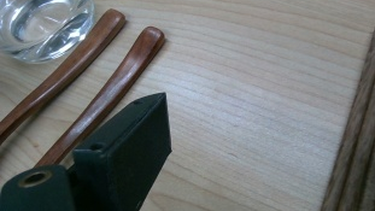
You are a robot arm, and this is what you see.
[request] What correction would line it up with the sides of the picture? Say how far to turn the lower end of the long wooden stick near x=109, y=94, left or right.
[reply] turn it 40° right
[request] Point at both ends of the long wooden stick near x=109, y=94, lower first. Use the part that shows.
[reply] x=46, y=170 and x=161, y=32
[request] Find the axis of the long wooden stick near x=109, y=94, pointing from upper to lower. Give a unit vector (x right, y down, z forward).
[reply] [-0.55, 0.82, -0.17]
